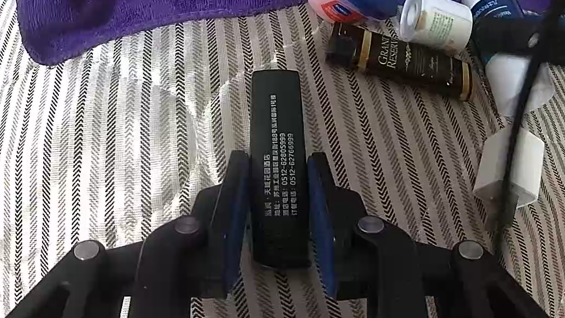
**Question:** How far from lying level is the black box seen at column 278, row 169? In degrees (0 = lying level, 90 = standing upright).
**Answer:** 1°

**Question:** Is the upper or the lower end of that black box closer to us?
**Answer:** the lower end

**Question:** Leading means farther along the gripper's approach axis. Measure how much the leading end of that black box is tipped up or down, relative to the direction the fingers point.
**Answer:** 43° up

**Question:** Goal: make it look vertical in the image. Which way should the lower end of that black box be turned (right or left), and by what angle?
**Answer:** turn it 1° left

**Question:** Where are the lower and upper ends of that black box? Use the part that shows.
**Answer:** column 279, row 269 and column 276, row 69

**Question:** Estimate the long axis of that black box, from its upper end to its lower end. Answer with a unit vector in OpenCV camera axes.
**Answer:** [0.02, 0.95, -0.30]

